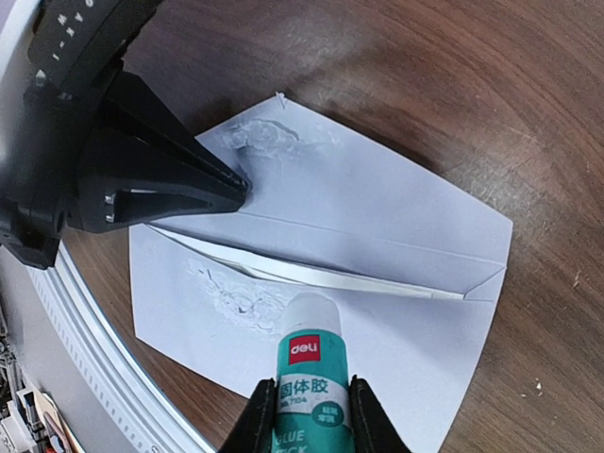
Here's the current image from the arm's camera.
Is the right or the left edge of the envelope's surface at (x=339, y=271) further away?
The left edge.
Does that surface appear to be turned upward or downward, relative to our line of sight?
Down.
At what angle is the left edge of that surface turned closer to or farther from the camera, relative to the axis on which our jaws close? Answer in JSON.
{"direction": "farther", "degrees": 23}
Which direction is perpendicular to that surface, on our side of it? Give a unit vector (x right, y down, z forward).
(-0.41, 0.12, -0.91)
